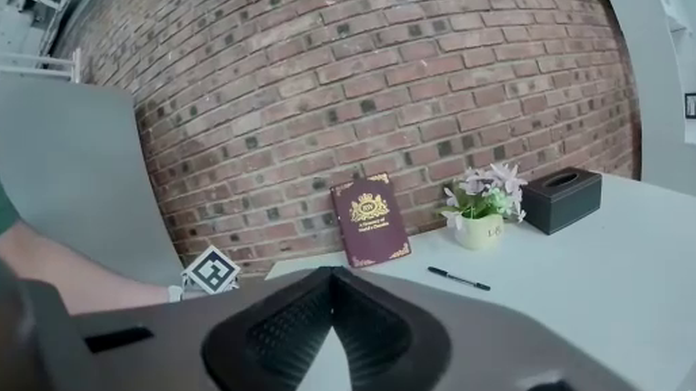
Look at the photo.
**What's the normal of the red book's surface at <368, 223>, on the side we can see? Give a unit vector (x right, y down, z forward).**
[-0.09, -0.16, -0.98]

